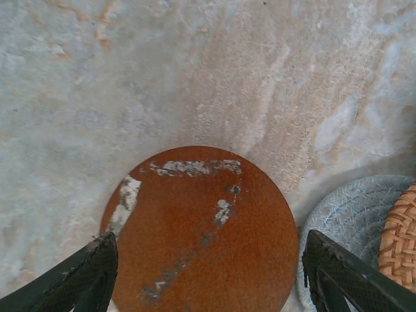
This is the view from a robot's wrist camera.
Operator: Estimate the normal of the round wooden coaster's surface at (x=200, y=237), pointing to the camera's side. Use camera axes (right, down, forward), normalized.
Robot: x=-0.06, y=-0.08, z=-0.99
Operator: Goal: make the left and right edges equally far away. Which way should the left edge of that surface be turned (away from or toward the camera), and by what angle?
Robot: Turn it toward the camera by 5 degrees
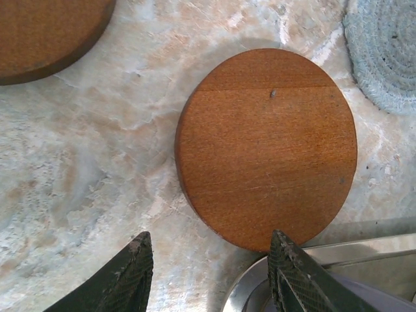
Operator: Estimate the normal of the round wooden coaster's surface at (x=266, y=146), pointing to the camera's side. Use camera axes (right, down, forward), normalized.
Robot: x=0.31, y=0.02, z=-0.95
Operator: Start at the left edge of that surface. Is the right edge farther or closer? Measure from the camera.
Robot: Farther
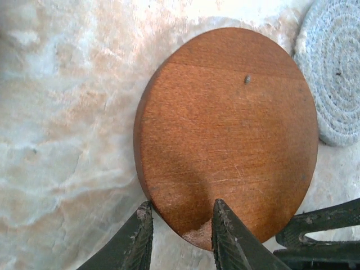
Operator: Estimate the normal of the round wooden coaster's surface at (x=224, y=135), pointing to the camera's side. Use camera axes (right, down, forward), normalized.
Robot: x=0.43, y=0.01, z=-0.90
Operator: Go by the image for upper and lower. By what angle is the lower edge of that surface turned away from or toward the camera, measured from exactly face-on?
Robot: Away by 1 degree
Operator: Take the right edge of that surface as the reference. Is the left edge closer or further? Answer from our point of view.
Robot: Closer
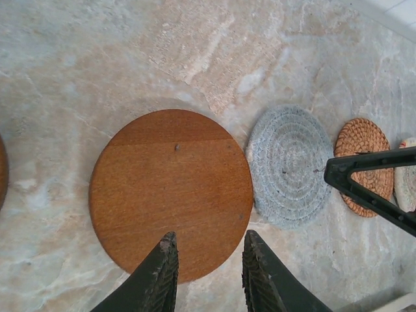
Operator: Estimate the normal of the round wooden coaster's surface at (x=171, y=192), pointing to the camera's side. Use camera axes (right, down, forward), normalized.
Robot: x=0.49, y=-0.10, z=-0.87
